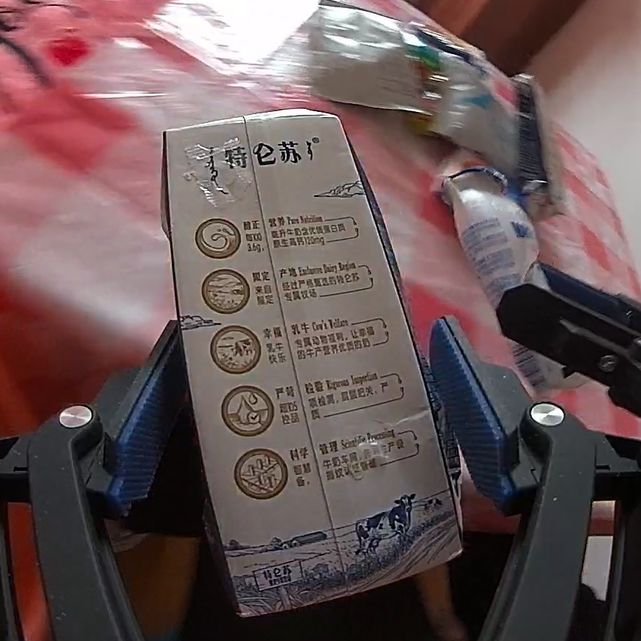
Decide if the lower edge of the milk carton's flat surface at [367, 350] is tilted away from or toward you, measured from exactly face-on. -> toward
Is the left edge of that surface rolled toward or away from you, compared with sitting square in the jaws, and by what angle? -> toward by 10°
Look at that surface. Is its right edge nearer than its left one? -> no
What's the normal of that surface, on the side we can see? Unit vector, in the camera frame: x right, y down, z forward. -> x=0.21, y=-0.26, z=-0.94
